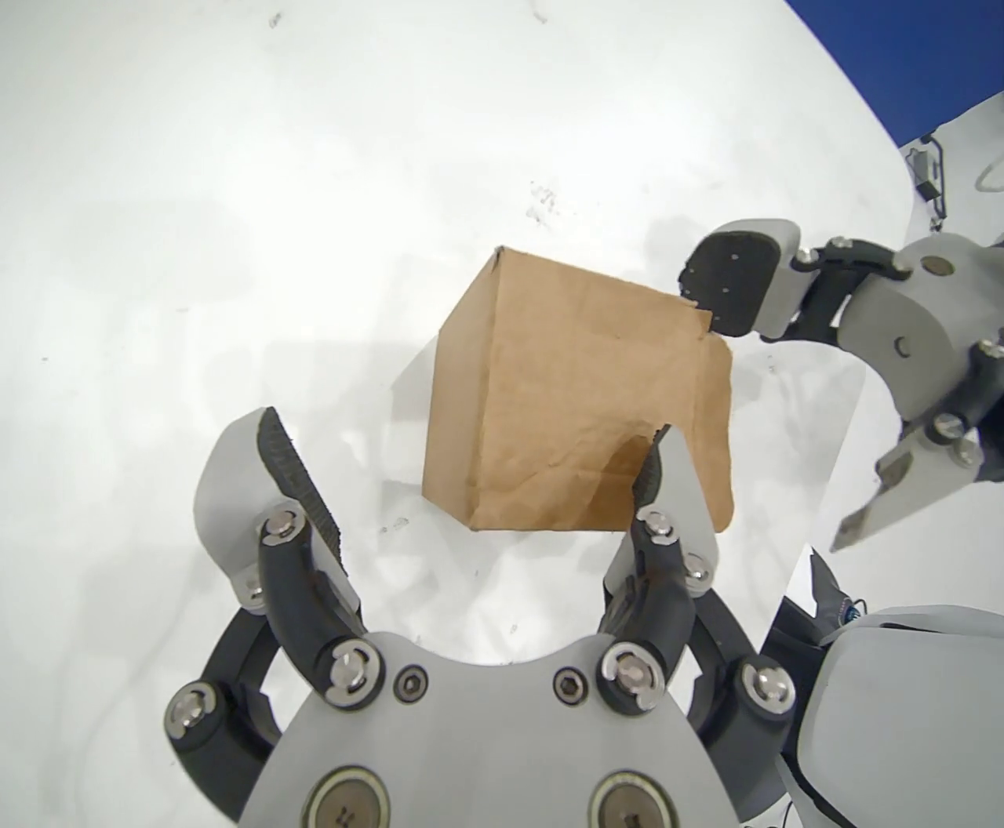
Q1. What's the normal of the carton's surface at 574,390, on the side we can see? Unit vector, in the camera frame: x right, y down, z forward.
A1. (0.35, -0.10, -0.93)

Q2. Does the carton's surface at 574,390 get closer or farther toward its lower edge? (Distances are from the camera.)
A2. Closer

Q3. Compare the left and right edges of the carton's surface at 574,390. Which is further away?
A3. Right

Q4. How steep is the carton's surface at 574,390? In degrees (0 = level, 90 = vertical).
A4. 1°

